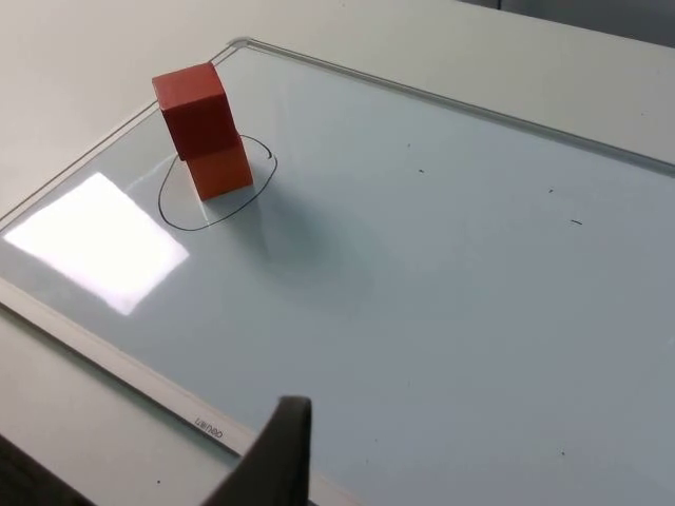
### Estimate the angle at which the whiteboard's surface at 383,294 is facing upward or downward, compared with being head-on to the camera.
Upward by 39°

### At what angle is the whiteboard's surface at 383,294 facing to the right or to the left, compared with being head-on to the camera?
To the left by 2°

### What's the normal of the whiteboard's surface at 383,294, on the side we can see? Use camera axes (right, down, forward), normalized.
[-0.08, -0.68, -0.73]

